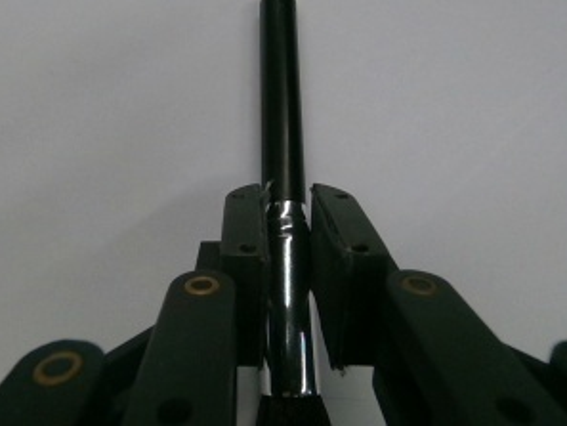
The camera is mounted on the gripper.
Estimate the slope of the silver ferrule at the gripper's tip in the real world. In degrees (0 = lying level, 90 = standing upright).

2°.

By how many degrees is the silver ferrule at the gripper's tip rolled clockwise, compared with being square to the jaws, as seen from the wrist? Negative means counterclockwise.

3

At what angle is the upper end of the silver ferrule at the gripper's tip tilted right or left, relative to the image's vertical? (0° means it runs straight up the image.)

0°.

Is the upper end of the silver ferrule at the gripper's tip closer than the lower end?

No.

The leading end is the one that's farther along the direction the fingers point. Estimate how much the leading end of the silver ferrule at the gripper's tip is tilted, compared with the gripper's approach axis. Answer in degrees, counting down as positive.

-52

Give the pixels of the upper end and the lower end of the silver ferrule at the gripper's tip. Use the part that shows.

(x=291, y=201) and (x=289, y=396)

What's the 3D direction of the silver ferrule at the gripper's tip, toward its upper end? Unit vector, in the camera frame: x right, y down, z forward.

(0.01, -0.95, 0.32)

